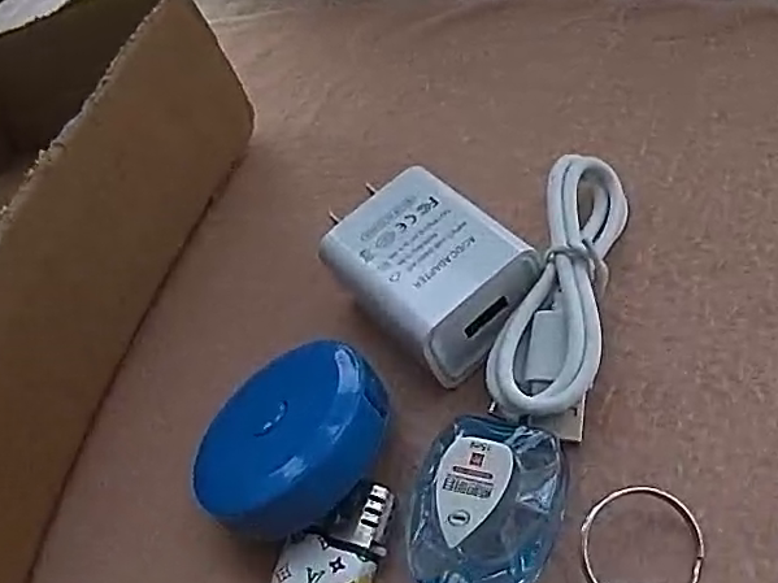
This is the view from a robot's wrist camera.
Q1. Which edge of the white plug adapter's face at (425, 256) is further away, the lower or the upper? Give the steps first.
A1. Normal (right, down, forward): (-0.36, -0.59, -0.73)
Result: Upper

